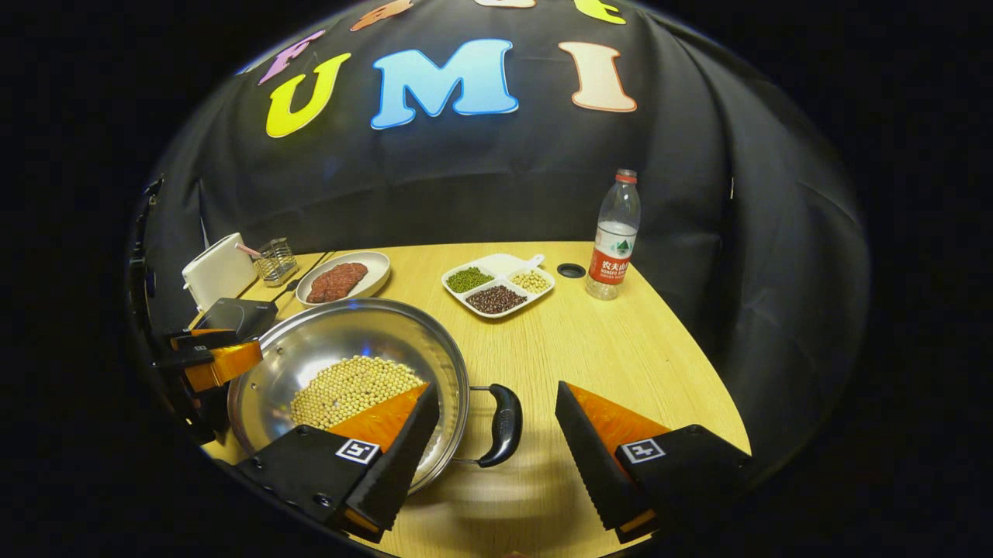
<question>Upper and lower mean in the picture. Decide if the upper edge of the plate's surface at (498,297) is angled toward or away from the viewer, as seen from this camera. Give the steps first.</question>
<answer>Normal (right, down, forward): x=-0.06, y=-0.84, z=-0.55
Result: away</answer>
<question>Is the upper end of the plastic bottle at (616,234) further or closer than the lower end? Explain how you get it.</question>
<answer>Ends: upper (626,169); lower (599,298)
Axis, lower to upper (right, down, forward): x=0.05, y=-0.91, z=-0.42
Result: closer</answer>
